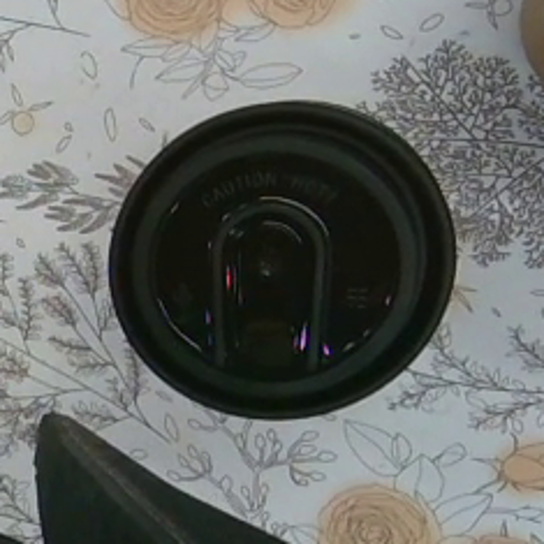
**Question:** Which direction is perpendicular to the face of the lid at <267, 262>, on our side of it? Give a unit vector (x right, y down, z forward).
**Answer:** [-0.02, 0.03, -1.00]

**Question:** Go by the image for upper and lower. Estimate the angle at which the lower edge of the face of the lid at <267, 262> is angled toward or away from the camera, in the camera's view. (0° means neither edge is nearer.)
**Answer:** 1° away.

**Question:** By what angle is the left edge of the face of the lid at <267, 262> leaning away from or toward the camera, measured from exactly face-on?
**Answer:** 1° away.

